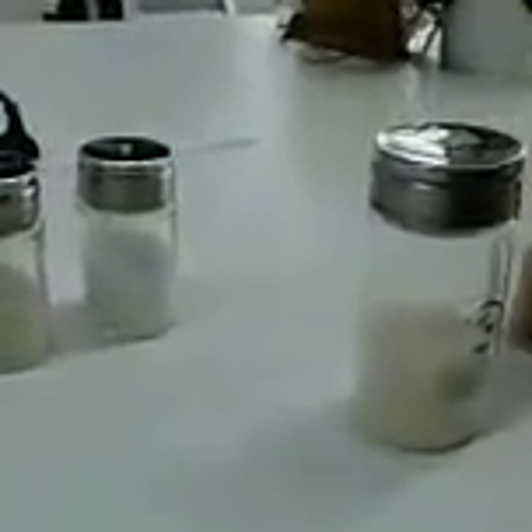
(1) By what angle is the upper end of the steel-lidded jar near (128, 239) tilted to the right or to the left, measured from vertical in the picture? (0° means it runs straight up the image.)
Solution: left by 1°
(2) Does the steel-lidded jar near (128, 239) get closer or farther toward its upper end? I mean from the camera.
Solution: closer
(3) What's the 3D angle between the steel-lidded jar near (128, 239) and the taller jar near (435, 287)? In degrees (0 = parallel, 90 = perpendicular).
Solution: 2°
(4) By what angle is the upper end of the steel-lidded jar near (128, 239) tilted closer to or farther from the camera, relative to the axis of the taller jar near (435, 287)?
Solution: farther by 2°
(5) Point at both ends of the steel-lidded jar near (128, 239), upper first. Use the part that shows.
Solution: (128, 137) and (131, 341)
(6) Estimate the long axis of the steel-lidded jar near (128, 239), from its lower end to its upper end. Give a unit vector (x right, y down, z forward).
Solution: (0.05, -0.90, -0.42)
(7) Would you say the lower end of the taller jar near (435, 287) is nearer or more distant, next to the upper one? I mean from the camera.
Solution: more distant
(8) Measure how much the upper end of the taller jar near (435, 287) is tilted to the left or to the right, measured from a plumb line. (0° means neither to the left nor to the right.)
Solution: 0°
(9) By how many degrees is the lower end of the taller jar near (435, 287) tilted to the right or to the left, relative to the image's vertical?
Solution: left by 8°
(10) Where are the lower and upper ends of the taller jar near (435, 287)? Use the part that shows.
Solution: (409, 448) and (455, 123)
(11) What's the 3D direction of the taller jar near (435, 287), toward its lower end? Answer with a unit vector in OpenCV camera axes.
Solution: (-0.05, 0.89, 0.46)
